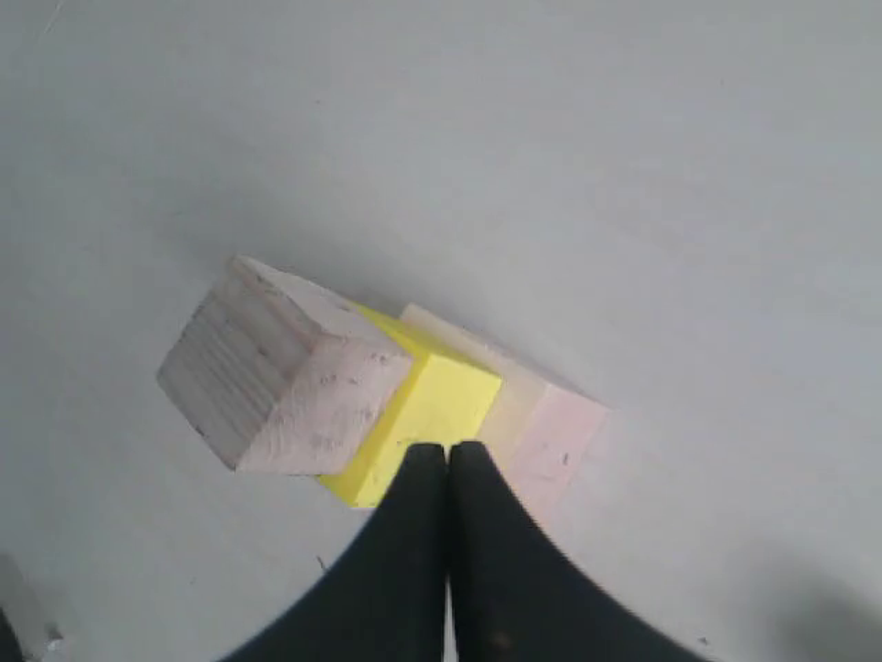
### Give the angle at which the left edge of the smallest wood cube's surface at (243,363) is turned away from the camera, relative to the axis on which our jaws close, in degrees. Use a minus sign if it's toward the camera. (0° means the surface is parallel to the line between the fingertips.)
30

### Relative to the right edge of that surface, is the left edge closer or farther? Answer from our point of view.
Farther.

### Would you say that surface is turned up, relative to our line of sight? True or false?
True.

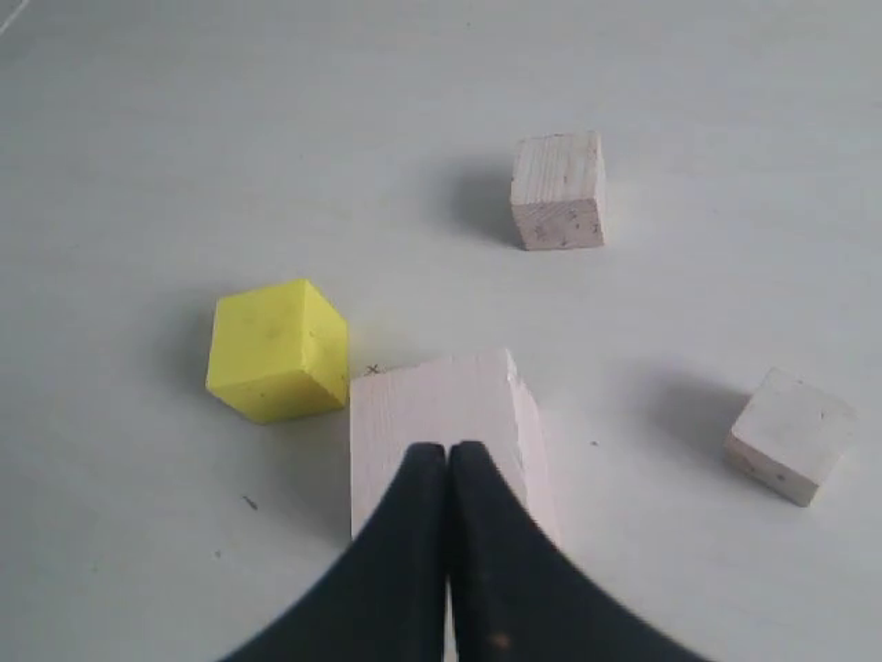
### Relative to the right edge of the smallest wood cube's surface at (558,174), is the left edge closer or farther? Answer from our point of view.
Farther.

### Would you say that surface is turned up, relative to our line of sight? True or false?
True.

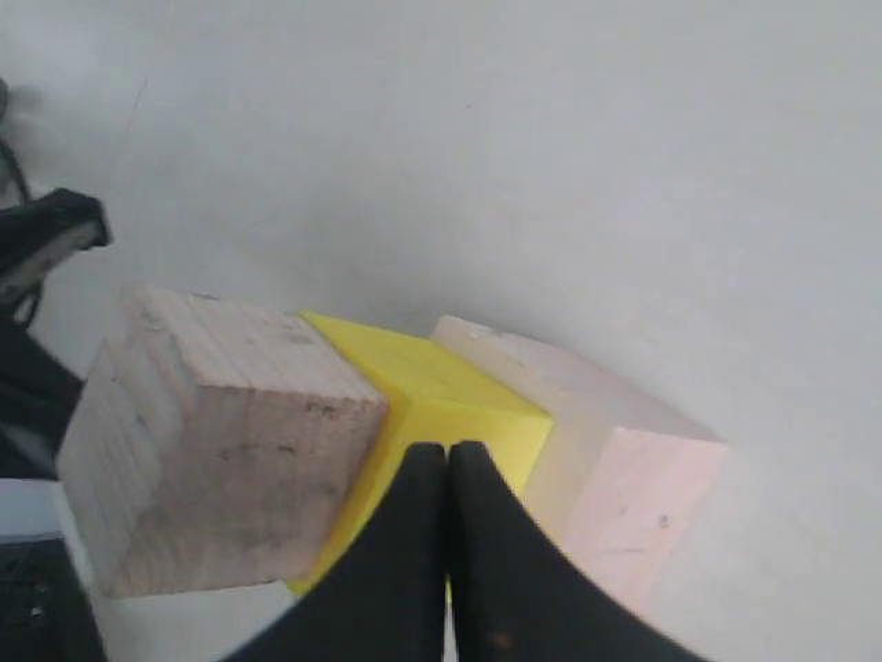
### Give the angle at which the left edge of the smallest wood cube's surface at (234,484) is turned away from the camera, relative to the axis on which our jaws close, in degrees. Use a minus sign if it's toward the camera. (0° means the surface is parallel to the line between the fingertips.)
-35

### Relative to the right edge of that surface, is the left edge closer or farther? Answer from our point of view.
Closer.

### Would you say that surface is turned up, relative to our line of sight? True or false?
False.

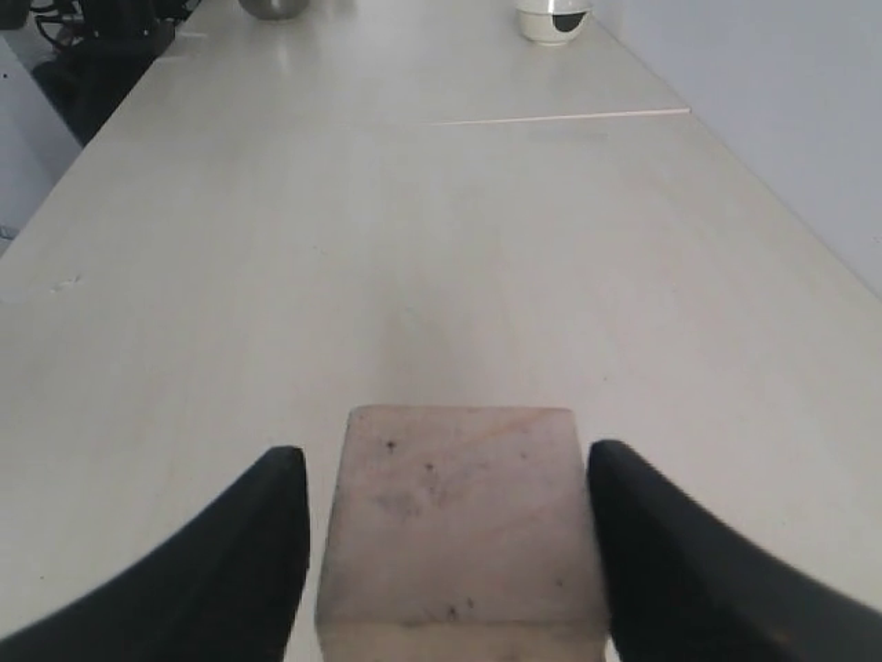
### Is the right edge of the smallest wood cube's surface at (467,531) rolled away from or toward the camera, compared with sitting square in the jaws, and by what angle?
Toward by 2°.

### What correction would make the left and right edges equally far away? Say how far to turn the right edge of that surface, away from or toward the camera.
Turn it toward the camera by 2°.

